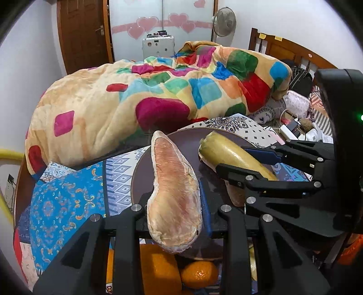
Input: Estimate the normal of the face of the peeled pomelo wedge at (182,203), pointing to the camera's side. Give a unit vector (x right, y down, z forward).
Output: [0.46, -0.68, -0.57]
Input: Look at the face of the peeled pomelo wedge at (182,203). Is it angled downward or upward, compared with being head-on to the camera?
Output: Upward
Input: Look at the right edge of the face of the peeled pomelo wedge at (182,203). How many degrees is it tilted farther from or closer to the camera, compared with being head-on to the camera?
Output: 30° farther from the camera
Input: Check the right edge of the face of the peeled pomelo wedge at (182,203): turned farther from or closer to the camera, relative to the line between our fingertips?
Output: Farther from the camera
